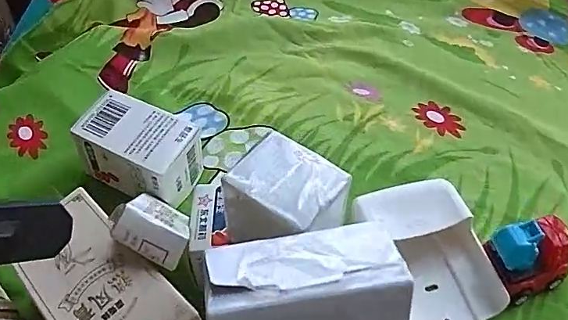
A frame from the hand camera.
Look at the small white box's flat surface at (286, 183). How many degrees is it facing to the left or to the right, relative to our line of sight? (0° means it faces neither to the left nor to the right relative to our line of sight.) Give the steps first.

Normal (right, down, forward): (0.00, -0.65, -0.76)
Result: Right by 1 degree

